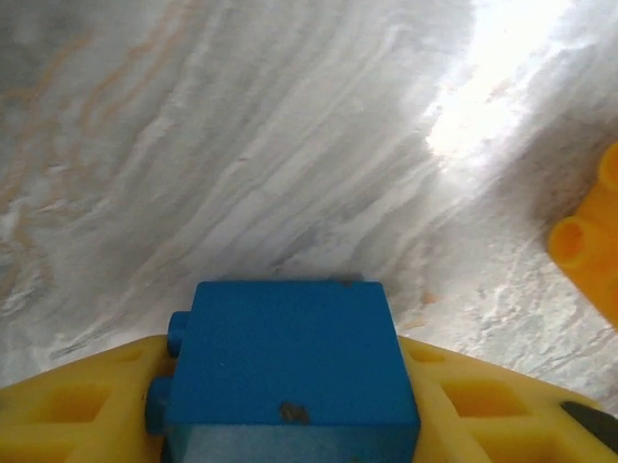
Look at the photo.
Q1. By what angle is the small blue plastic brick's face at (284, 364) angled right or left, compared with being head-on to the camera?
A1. right by 1°

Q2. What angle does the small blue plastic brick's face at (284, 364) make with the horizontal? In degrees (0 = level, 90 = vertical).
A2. 89°

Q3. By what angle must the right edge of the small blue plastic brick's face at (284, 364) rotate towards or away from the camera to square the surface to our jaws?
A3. 0°

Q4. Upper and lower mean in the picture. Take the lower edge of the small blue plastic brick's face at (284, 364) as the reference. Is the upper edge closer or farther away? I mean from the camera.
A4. farther away

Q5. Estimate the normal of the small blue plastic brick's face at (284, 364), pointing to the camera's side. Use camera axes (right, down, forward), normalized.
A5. [0.04, -0.84, -0.53]

